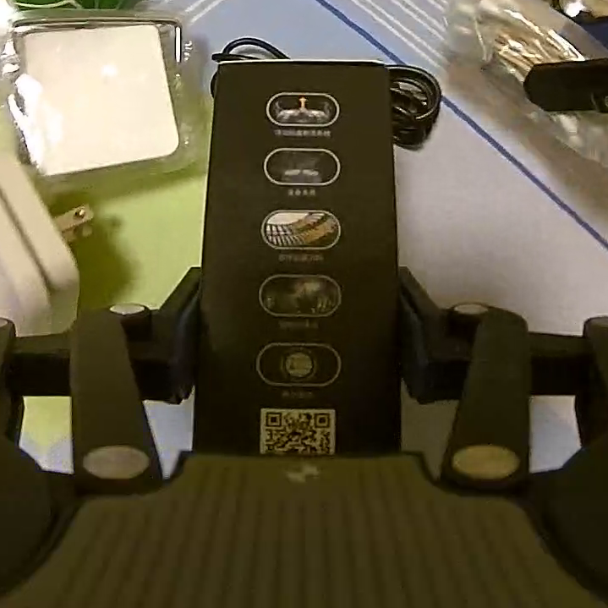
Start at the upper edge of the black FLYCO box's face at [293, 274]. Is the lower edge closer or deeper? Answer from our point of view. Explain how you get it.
Normal (right, down, forward): (0.02, -0.20, -0.98)
Result: closer
